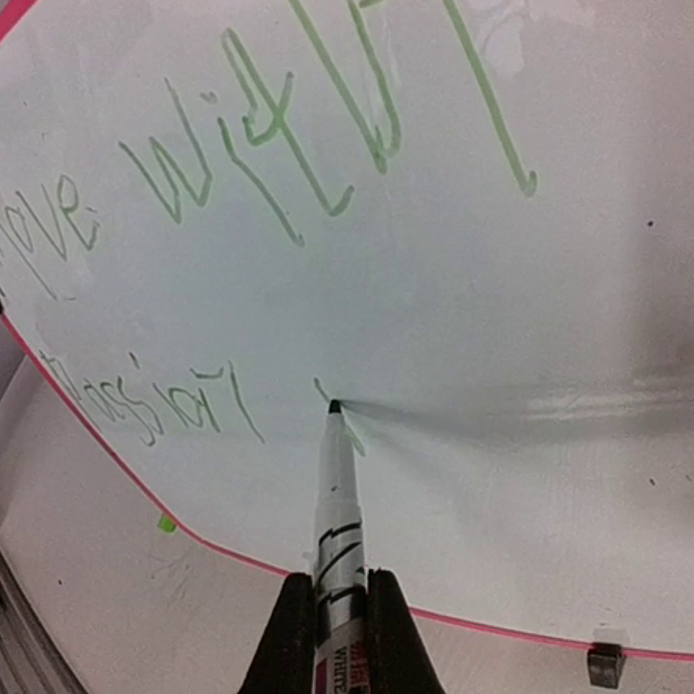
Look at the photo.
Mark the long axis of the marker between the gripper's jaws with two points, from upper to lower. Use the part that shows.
(x=335, y=400) and (x=343, y=693)
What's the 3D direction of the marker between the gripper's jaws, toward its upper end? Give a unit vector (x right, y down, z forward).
x=-0.03, y=-0.42, z=0.91
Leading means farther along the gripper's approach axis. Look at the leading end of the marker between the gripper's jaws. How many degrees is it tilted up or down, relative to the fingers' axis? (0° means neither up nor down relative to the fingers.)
Down by 4 deg
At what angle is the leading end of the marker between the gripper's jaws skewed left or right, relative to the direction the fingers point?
Left by 1 deg
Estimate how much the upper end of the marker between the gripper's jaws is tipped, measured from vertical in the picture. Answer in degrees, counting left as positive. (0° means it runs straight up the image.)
2
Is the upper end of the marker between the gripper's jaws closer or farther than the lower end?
Farther
